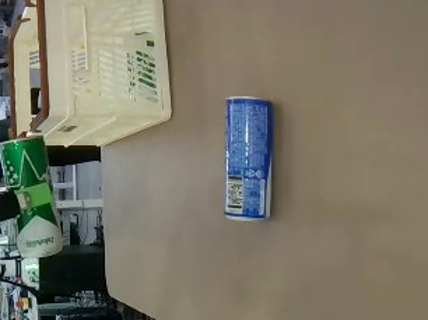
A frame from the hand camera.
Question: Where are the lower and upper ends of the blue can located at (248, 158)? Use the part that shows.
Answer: (247, 220) and (248, 97)

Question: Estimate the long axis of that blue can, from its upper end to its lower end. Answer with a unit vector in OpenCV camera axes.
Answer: [-0.02, 1.00, -0.03]

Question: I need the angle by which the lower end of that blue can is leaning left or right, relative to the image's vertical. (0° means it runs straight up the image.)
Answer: left by 1 degree

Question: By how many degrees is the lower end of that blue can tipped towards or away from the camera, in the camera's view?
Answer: towards by 2 degrees

